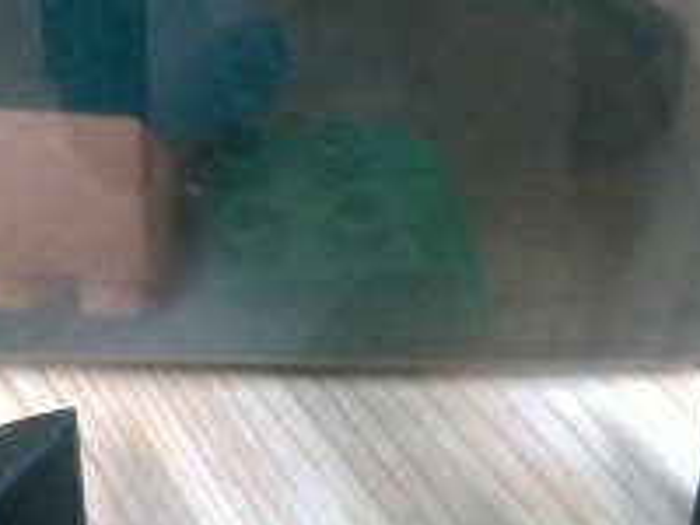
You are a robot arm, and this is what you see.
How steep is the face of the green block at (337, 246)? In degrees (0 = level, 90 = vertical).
84°
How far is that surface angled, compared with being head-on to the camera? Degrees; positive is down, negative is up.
53
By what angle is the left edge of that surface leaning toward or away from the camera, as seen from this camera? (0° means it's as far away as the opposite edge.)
4° toward
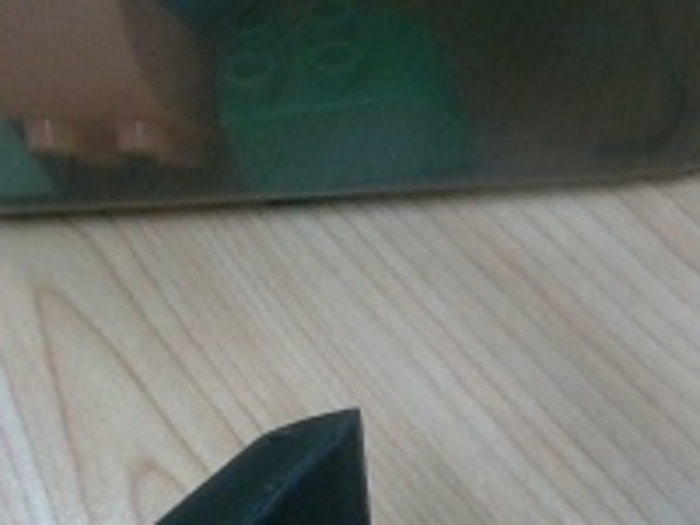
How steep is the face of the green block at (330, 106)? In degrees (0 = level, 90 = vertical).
89°
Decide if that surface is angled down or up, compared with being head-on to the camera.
down
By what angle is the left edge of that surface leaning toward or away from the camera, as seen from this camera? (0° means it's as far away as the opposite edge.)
6° away
